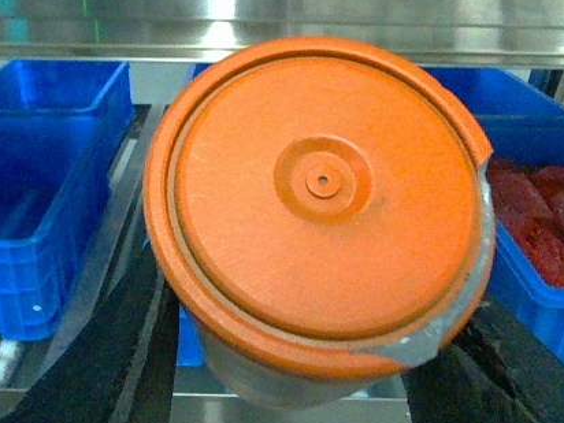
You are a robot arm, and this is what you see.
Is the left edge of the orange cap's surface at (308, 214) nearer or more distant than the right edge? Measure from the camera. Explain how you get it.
Normal (right, down, forward): [0.10, -0.12, -0.99]
Result: Nearer.
